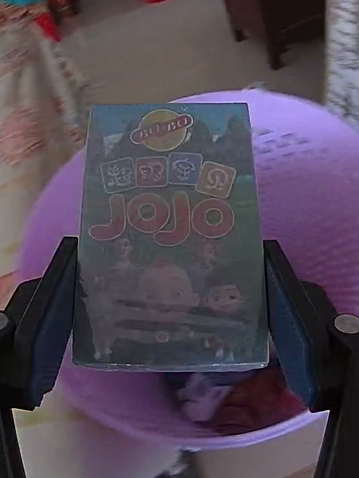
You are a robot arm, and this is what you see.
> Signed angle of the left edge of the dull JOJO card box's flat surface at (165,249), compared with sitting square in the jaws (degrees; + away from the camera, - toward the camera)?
1
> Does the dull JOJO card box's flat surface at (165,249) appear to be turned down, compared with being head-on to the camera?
No
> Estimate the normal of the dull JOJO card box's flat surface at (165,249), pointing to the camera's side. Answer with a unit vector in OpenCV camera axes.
[0.01, -0.32, -0.95]
